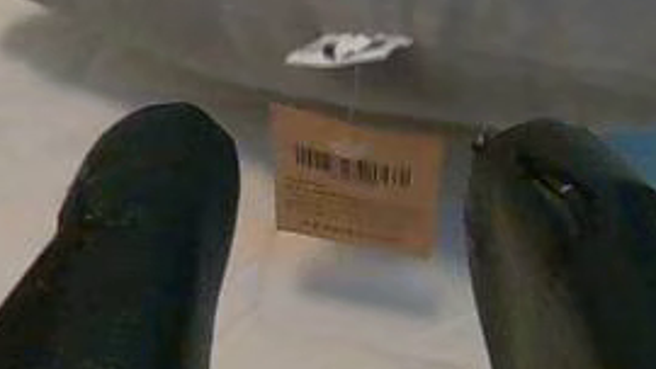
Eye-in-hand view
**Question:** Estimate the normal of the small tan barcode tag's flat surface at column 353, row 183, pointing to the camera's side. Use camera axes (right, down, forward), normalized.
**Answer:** x=-0.35, y=0.60, z=-0.72

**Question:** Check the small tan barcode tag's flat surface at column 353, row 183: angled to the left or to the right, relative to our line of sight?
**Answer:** left

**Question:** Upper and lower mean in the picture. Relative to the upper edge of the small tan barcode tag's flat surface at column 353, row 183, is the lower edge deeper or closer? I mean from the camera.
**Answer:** deeper

